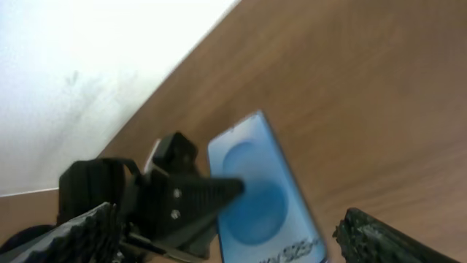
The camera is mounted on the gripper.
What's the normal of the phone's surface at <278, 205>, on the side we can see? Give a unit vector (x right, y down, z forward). x=-0.57, y=-0.56, z=-0.60
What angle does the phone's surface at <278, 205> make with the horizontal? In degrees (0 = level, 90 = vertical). 32°
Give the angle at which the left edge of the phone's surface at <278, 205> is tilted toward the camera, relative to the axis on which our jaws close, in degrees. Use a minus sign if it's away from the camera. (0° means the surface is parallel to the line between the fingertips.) -35
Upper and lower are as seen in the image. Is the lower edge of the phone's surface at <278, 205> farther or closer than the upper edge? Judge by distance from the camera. closer
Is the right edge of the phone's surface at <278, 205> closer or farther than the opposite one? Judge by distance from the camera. closer
